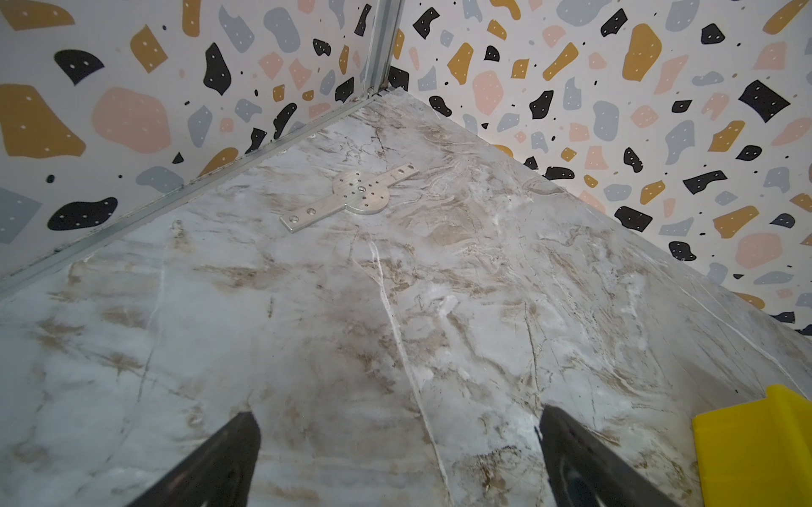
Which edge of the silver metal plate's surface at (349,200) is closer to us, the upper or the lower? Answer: The lower edge
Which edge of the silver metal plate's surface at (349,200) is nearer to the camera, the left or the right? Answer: The left edge
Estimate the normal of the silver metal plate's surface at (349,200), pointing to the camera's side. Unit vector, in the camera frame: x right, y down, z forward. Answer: x=0.31, y=-0.60, z=-0.73
